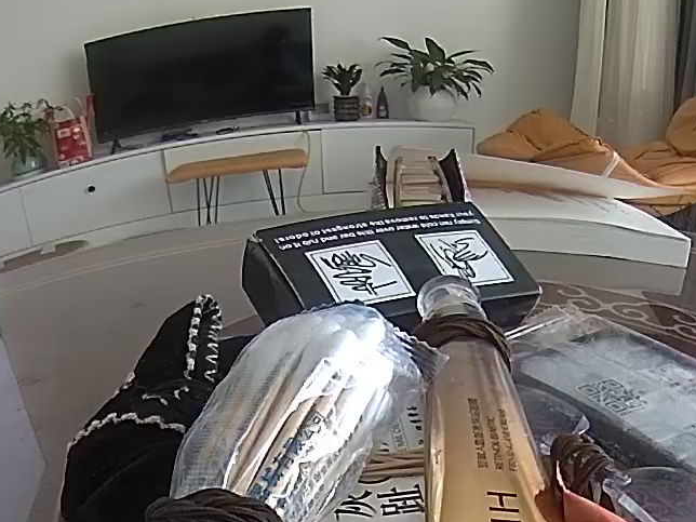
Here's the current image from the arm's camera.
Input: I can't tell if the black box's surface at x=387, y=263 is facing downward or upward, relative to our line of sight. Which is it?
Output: Upward
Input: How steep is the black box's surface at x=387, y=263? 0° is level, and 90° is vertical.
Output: 30°
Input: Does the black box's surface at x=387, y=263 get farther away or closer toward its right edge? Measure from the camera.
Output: Farther away
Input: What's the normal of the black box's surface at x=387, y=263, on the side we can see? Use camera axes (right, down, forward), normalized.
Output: (0.21, -0.71, -0.67)
